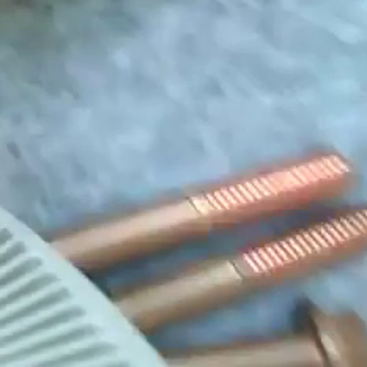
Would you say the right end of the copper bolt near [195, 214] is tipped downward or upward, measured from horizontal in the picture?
Up
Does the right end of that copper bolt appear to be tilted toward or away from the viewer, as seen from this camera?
Away
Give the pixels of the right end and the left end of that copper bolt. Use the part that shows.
[350, 165] and [57, 258]
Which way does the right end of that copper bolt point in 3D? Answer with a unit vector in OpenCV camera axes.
[0.92, -0.34, 0.20]
